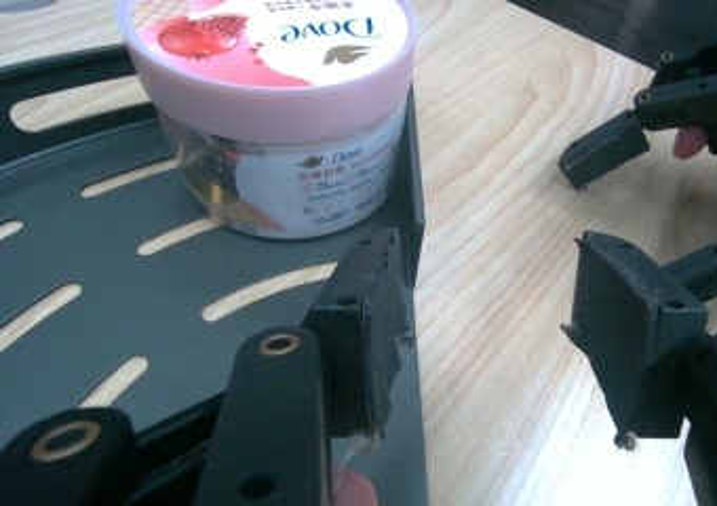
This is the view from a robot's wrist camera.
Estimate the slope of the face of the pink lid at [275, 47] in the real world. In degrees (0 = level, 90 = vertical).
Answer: 2 degrees
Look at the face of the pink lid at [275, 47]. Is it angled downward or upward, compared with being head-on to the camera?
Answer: Up
